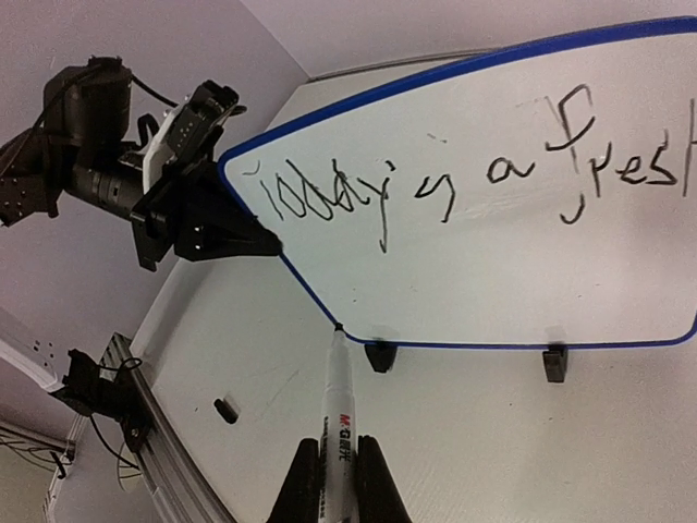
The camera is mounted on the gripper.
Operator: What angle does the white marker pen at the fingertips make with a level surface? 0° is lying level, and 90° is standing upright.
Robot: 22 degrees
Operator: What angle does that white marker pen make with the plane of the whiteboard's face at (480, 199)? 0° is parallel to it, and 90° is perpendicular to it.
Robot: 58 degrees
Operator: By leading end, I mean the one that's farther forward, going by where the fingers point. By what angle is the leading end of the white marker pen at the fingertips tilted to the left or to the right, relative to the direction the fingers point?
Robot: 1 degree right
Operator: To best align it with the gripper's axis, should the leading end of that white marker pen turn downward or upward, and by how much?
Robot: turn it 1 degree down
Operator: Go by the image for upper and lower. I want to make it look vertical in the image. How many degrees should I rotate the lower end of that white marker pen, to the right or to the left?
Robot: turn it 1 degree right
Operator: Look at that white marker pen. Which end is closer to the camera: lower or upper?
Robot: lower
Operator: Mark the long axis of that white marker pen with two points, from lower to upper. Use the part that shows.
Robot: (337, 522) and (340, 325)
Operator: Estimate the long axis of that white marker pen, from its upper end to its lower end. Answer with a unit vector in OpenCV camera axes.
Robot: (0.01, 0.46, -0.89)
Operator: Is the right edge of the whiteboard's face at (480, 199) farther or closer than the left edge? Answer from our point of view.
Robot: closer
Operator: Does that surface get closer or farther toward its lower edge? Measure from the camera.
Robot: farther
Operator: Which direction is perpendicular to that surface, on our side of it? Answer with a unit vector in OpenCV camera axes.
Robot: (-0.38, 0.71, -0.59)
